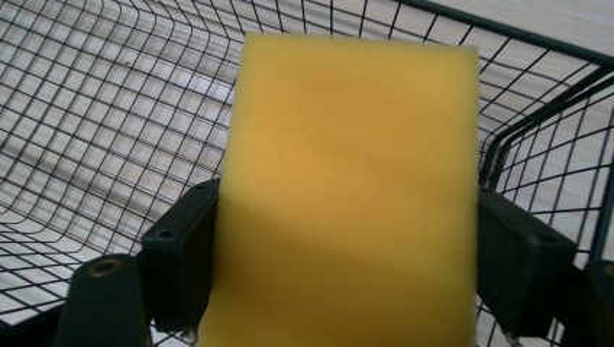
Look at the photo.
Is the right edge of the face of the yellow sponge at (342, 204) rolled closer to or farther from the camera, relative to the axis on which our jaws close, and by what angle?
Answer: closer by 3 degrees
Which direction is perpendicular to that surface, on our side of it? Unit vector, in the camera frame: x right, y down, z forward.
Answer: (-0.04, -0.10, -0.99)
